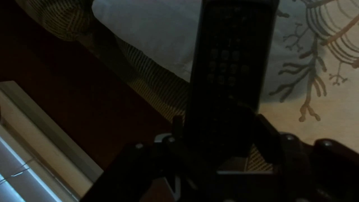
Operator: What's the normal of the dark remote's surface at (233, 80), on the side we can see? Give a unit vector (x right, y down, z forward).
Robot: x=-0.14, y=0.22, z=-0.97
